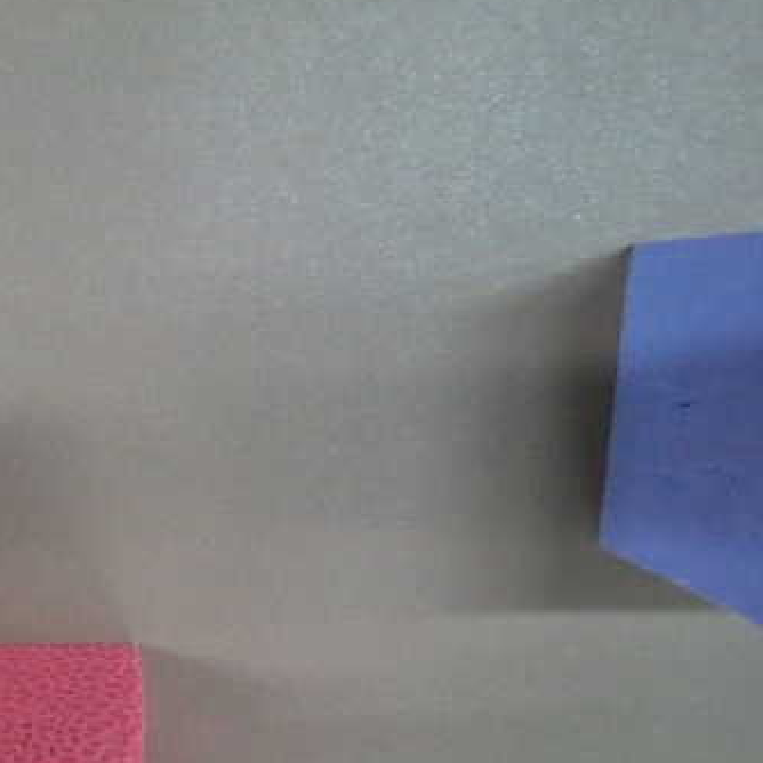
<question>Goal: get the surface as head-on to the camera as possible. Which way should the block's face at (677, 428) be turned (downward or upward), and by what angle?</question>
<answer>Turn it 2° down.</answer>
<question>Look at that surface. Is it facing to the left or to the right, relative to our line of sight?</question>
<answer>Left.</answer>
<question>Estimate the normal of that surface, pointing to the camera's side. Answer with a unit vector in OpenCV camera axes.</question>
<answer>(-0.95, -0.02, -0.30)</answer>
